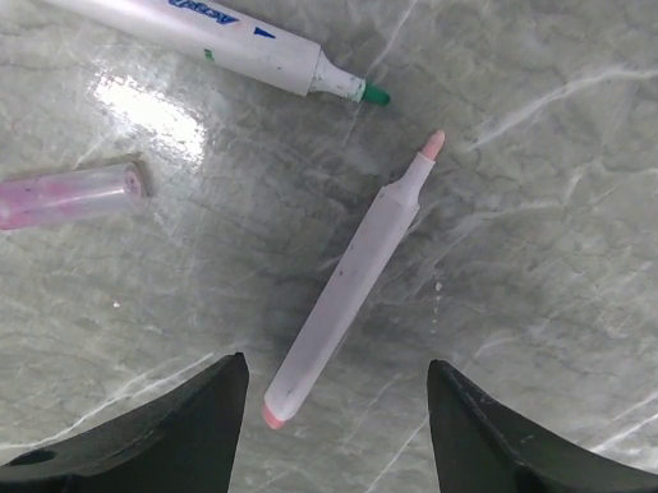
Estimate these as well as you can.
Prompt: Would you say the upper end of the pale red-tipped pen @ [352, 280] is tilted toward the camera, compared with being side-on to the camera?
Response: Yes

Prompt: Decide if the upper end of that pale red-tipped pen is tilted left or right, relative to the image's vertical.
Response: Right

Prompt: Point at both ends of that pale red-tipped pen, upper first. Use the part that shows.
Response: [440, 131] and [267, 425]

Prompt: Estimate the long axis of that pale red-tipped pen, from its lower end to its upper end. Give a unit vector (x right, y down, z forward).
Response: x=0.45, y=-0.82, z=-0.35

